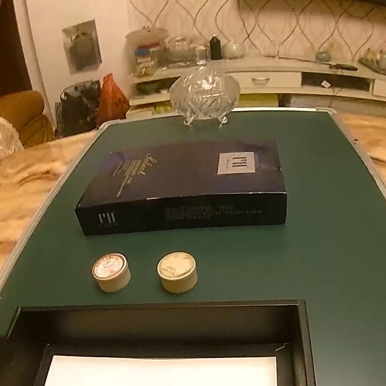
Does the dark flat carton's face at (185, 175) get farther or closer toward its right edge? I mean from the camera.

Closer.

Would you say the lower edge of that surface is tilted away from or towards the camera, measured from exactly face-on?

Towards.

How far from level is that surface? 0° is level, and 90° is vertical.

2°.

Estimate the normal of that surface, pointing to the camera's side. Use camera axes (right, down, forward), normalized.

(-0.13, -0.84, -0.53)

